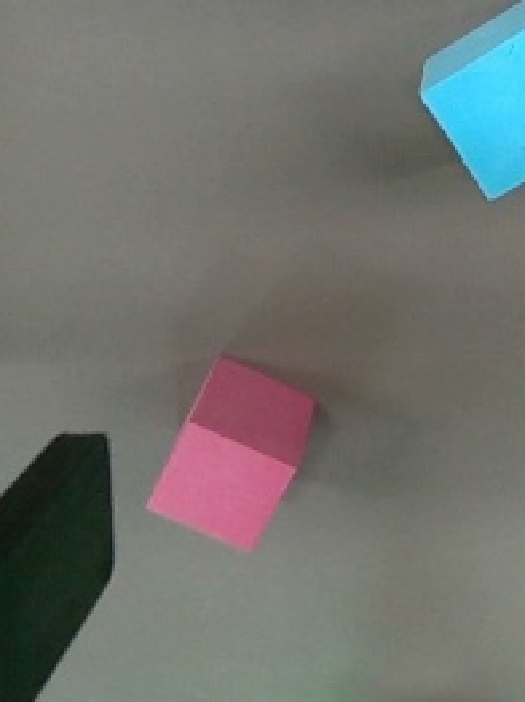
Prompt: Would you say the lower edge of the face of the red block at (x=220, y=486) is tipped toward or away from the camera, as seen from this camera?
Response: away

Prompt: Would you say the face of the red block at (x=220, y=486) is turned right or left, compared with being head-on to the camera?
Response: left

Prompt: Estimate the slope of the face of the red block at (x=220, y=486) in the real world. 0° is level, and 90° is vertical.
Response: 3°

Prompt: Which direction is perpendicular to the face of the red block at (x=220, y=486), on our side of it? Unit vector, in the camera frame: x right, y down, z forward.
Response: [-0.20, 0.49, -0.85]

